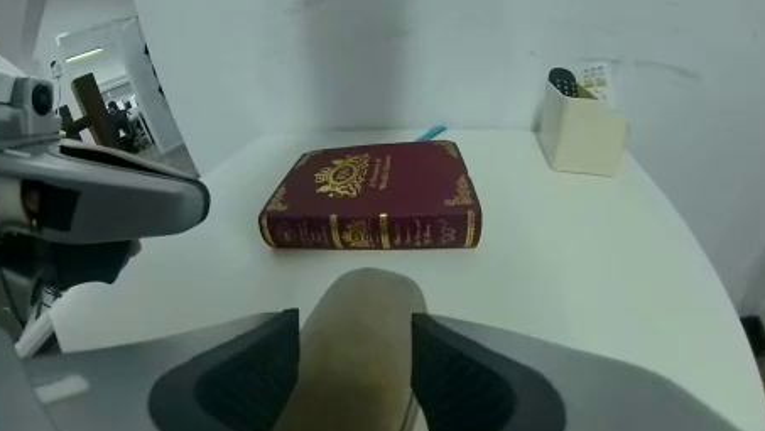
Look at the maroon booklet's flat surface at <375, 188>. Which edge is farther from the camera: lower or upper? the upper edge
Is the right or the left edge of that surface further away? the left edge
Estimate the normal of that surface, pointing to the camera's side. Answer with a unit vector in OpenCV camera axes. (-0.11, -0.76, -0.64)
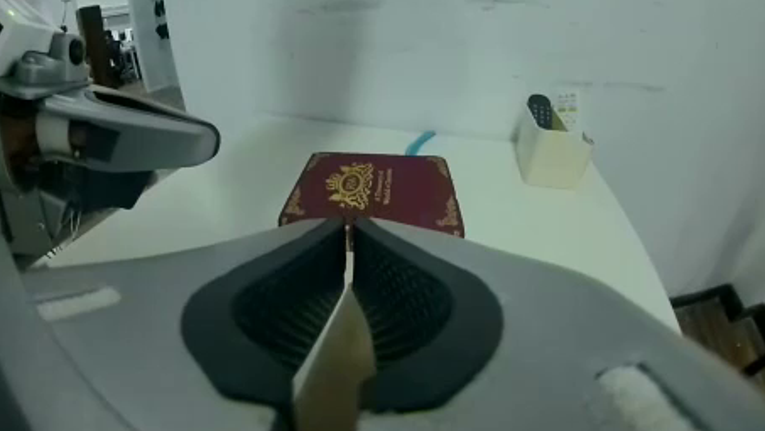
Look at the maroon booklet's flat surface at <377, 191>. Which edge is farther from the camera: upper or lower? the upper edge
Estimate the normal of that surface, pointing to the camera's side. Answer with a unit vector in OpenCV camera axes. (0.01, -0.68, -0.73)
